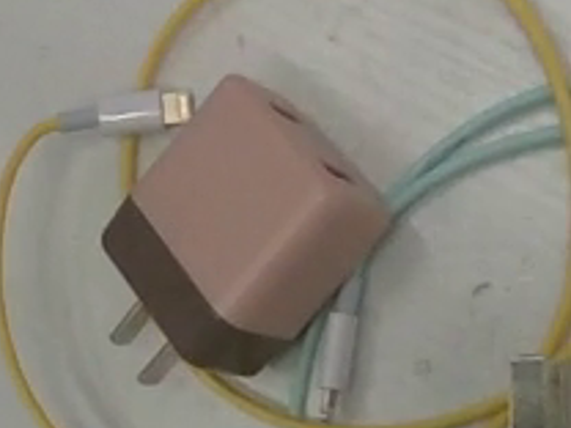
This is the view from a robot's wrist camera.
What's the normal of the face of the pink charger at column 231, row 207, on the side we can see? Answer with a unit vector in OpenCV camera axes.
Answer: x=-0.42, y=-0.25, z=-0.87
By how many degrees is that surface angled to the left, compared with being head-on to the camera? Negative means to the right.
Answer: 29
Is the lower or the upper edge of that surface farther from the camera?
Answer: upper
